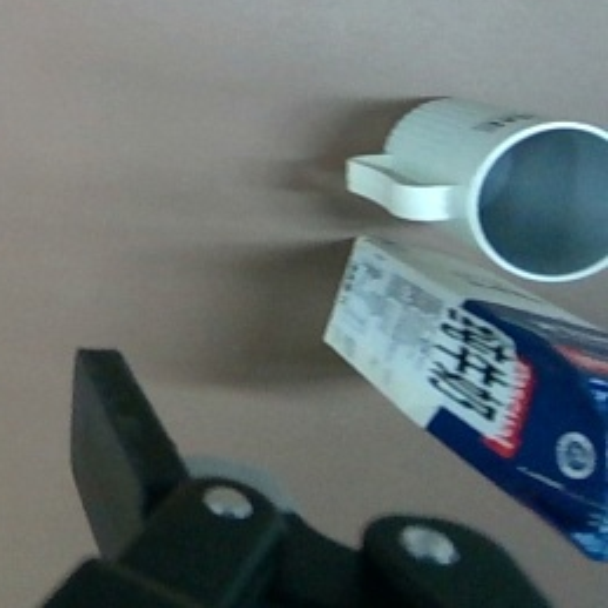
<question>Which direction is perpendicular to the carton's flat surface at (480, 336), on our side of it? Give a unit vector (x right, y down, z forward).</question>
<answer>x=-0.86, y=-0.16, z=-0.48</answer>
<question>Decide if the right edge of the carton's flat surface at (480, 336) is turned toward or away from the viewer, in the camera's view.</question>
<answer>Toward.</answer>
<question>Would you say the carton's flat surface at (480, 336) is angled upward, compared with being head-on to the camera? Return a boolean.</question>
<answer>True</answer>
